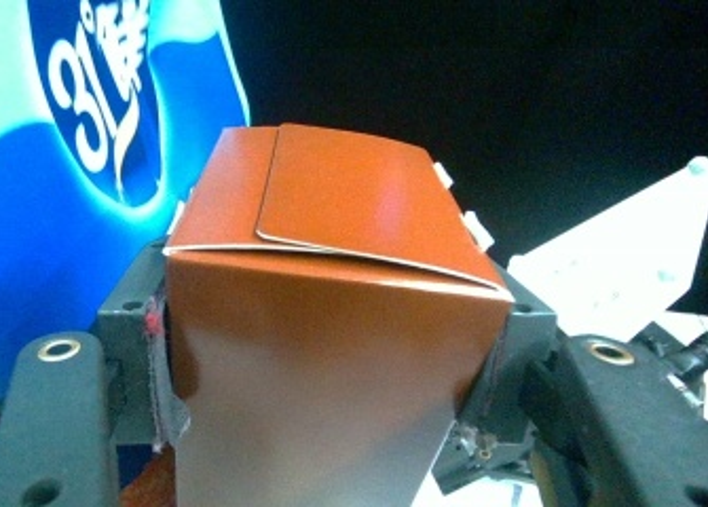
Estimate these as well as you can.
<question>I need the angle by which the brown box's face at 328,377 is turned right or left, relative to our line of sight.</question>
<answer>6° right</answer>
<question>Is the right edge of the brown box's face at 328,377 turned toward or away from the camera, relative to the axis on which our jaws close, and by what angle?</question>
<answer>2° toward the camera</answer>
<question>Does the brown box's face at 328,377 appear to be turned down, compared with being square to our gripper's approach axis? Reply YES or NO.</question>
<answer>YES</answer>
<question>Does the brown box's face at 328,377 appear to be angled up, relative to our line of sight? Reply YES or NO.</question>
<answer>NO</answer>
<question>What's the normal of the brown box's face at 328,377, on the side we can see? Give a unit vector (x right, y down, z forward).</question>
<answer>x=0.13, y=0.51, z=-0.85</answer>
